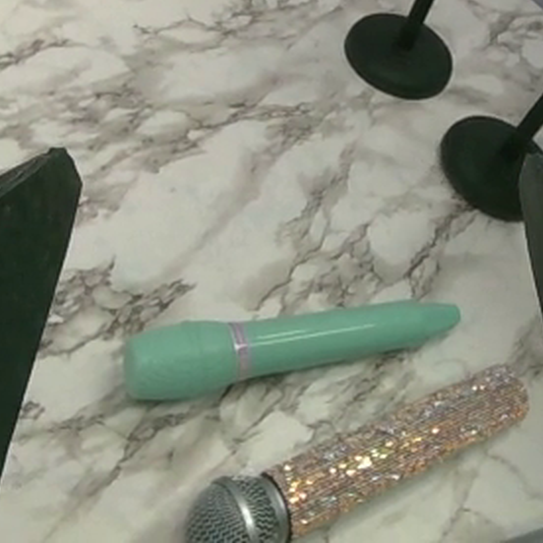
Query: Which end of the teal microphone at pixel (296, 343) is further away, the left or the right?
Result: right
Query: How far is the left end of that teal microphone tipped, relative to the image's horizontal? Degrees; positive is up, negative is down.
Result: -10
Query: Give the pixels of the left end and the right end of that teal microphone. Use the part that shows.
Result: (125, 372) and (459, 314)
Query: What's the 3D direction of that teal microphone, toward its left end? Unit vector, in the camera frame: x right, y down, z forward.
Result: [-0.91, 0.10, -0.40]
